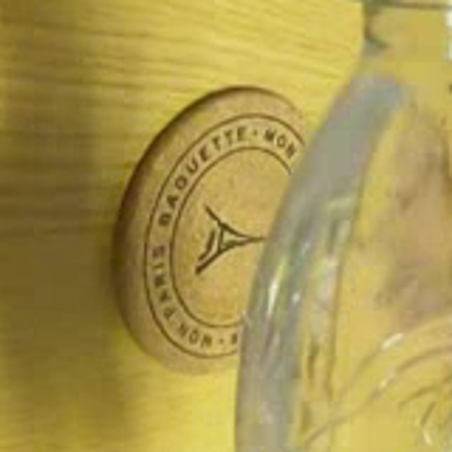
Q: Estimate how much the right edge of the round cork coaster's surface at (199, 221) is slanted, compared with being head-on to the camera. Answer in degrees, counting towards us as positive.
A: -44
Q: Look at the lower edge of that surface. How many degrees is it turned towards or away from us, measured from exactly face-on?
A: Away by 6°.
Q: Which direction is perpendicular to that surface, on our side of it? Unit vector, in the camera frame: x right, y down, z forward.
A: (0.72, 0.07, -0.69)
